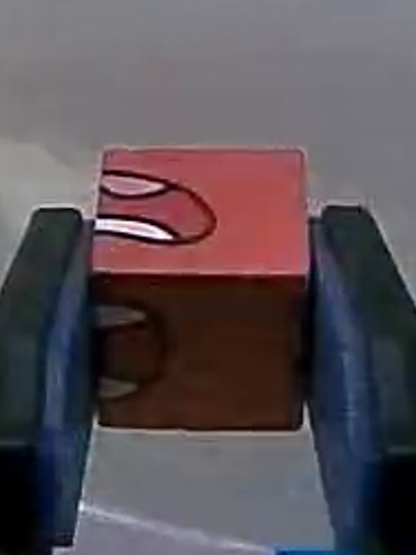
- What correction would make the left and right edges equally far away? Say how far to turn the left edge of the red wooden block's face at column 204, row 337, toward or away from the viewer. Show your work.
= Normal (right, down, forward): [-0.03, 0.44, -0.90]
Result: turn it toward the viewer by 2°
